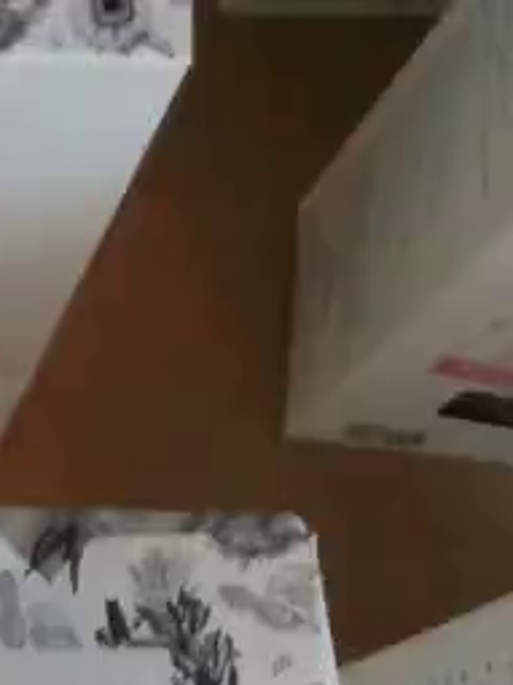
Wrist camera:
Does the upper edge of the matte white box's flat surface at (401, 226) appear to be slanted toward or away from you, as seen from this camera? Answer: Away.
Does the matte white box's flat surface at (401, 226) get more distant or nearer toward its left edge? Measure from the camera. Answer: More distant.
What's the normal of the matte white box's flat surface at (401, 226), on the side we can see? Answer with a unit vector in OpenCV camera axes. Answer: (-0.96, -0.11, -0.25)
